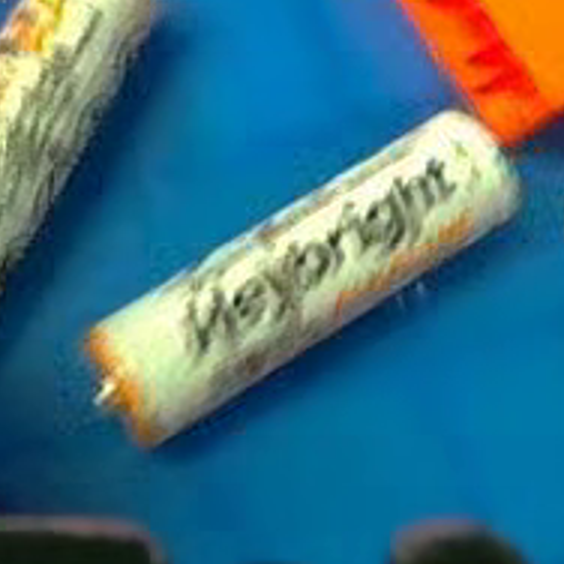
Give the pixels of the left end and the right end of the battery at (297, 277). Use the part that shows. (100, 404) and (499, 147)
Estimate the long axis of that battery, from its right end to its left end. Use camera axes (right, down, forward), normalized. x=-0.81, y=0.52, z=-0.27
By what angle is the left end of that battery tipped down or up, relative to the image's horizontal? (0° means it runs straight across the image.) down by 33 degrees
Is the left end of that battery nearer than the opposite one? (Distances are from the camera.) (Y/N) Y
